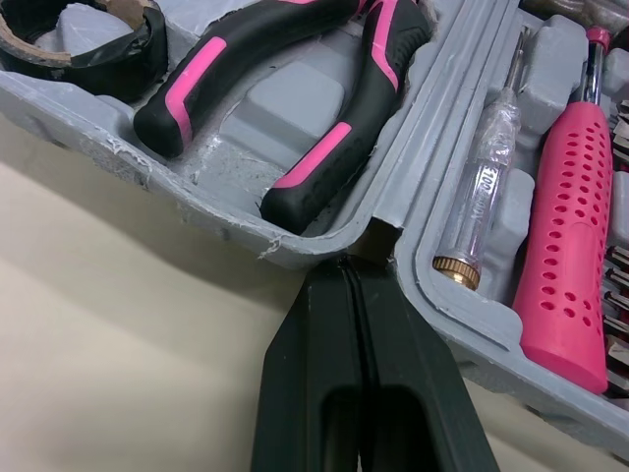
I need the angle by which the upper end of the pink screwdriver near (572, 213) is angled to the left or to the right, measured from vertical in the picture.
right by 7 degrees
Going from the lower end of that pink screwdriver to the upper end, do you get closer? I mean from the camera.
no
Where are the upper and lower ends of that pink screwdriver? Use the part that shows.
(594, 28) and (551, 383)
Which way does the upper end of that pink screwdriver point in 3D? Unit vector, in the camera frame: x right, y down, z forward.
[0.42, -0.76, 0.50]
